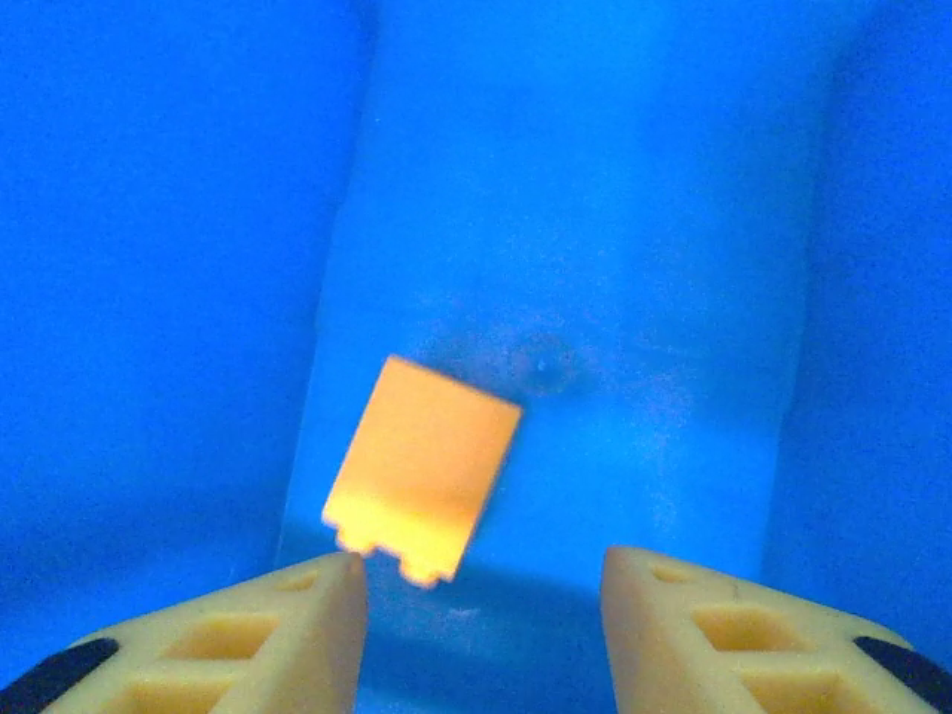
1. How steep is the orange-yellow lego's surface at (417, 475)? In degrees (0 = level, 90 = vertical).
3°.
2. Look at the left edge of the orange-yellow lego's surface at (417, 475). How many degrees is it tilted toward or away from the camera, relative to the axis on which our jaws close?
3° away from the camera.
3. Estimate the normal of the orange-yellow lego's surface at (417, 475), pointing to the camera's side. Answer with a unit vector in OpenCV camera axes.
(-0.07, -0.07, -1.00)
